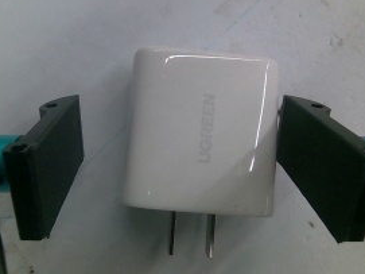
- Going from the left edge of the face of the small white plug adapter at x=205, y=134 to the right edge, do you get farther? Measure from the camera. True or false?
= True
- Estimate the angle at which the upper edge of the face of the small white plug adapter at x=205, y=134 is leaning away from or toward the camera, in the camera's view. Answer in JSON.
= {"direction": "away", "degrees": 2}
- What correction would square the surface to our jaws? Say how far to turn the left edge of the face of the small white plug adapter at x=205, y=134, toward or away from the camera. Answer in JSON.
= {"turn": "away", "degrees": 2}
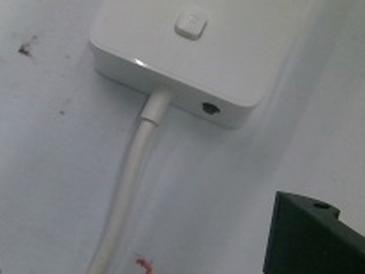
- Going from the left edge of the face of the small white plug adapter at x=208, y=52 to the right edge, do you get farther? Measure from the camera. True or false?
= True
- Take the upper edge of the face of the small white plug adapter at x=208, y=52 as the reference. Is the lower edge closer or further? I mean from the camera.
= Closer
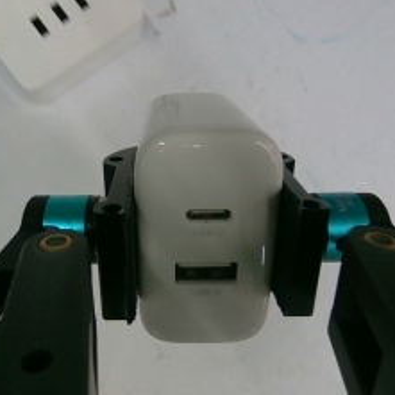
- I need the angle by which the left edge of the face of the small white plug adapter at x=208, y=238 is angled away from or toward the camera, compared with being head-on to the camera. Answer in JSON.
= {"direction": "toward", "degrees": 8}
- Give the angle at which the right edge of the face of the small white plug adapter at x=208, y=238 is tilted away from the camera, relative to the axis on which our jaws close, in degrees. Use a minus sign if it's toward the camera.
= 0
